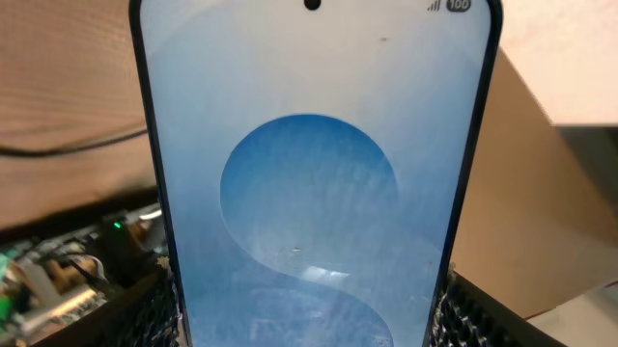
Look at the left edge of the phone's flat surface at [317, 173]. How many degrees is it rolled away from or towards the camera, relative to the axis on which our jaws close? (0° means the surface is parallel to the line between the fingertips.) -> 2 deg away
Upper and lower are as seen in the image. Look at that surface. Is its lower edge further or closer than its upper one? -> further
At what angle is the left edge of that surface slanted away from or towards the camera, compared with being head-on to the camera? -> 1 deg away
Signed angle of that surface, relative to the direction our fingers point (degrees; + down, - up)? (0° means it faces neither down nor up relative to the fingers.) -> -7
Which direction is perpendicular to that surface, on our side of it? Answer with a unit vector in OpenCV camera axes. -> [-0.05, 0.32, -0.94]
